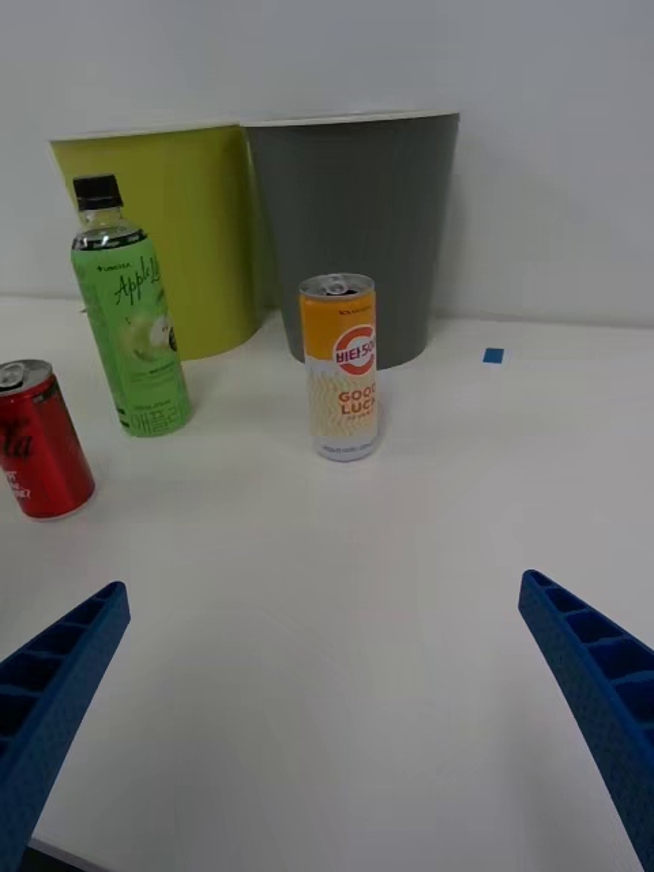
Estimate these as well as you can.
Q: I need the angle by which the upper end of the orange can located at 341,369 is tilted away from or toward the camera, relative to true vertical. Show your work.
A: Ends: upper 335,273; lower 348,460
Axis, lower to upper (right, down, forward): x=-0.08, y=-0.83, z=-0.55
Up: x=-0.06, y=-0.84, z=-0.54
Result: 0°
